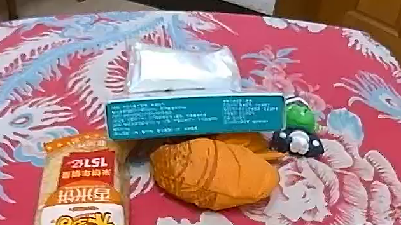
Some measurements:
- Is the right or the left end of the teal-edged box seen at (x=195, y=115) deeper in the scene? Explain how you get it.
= Ends: right (x=284, y=113); left (x=106, y=121)
Axis, left to right (right, down, forward): (0.97, -0.04, 0.23)
Result: The right end.
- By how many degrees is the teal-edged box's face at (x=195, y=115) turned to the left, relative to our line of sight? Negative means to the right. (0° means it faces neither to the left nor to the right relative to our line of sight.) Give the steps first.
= Normal (right, down, forward): (0.23, 0.08, -0.97)
Result: -13
